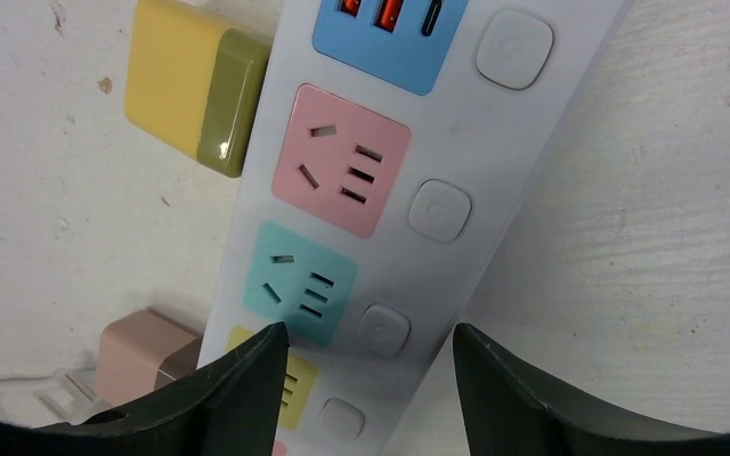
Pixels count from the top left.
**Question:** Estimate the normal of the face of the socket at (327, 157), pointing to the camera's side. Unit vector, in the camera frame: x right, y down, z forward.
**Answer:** (-0.28, 0.28, -0.92)

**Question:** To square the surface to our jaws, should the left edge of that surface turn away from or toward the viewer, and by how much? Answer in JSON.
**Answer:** {"turn": "toward", "degrees": 15}

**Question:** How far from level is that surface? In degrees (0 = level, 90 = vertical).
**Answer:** 0°

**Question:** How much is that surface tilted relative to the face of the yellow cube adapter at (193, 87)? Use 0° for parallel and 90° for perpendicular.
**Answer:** 4°

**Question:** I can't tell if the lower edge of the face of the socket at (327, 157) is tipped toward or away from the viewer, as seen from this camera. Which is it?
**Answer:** away

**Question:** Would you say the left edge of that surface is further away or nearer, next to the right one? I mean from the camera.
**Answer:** further away

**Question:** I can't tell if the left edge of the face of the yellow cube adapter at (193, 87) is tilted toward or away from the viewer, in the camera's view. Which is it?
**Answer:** away

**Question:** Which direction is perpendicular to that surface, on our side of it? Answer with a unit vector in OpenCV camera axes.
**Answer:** (-0.35, 0.28, -0.89)

